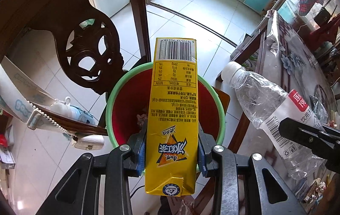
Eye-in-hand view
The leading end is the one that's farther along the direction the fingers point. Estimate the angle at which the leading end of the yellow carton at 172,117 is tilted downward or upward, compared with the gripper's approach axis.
58° upward
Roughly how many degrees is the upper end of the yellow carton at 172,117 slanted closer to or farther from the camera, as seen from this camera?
7° farther from the camera
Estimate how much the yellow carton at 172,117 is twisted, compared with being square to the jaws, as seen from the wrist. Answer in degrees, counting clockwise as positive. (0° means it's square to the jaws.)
1
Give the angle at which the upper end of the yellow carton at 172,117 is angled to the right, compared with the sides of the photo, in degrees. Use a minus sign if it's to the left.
1
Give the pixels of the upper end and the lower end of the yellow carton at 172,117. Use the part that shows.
173,37 and 170,196
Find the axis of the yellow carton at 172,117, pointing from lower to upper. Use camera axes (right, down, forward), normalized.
[0.02, -0.99, 0.15]
